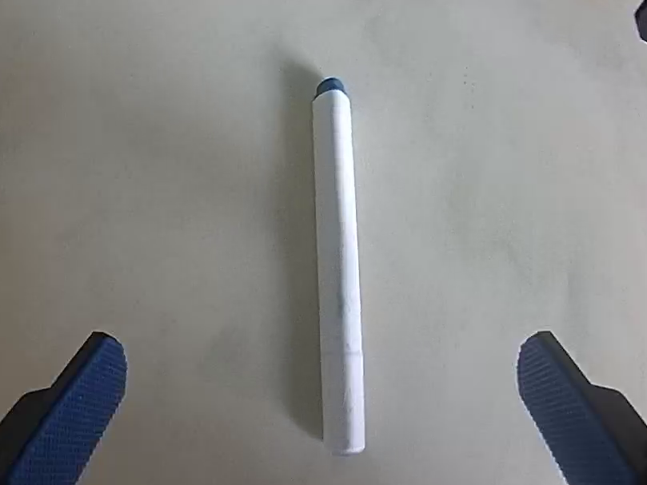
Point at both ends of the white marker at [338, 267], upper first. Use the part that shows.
[331, 77] and [343, 455]
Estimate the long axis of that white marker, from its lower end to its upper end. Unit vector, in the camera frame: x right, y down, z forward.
(-0.02, -0.98, 0.22)
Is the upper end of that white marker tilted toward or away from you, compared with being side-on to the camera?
Away from me.
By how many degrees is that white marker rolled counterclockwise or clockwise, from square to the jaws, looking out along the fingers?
Counterclockwise by 2 degrees.
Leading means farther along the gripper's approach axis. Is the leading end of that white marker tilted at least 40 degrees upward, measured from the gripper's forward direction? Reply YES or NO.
YES
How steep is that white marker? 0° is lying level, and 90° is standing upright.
1 degree.
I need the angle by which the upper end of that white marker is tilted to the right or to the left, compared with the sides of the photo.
To the left by 2 degrees.
